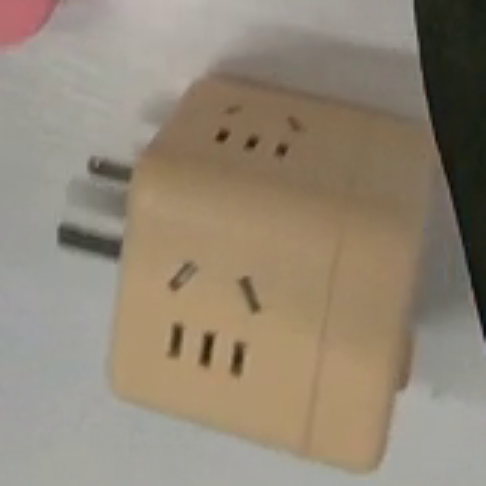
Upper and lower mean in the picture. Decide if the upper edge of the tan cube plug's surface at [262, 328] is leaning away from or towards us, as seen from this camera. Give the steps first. Normal (right, down, forward): x=-0.22, y=0.45, z=-0.86
Result: Towards us
